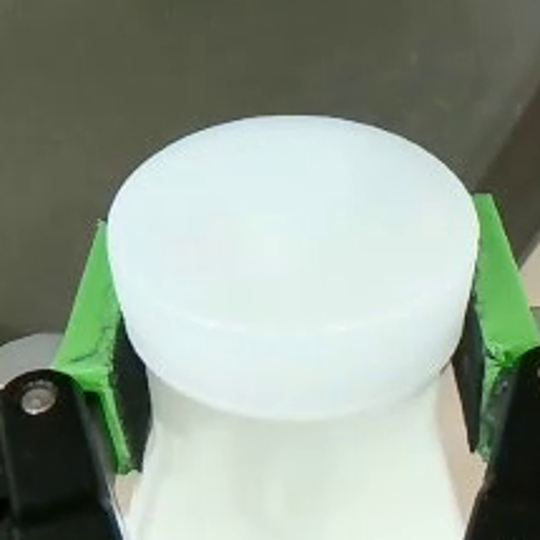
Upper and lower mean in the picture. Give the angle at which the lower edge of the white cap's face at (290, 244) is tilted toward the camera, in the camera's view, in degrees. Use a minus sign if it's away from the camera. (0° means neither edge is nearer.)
48
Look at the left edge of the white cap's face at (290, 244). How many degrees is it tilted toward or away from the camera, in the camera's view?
Toward by 1 deg
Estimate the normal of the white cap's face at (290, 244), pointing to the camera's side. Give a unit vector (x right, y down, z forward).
[0.00, -0.72, -0.69]
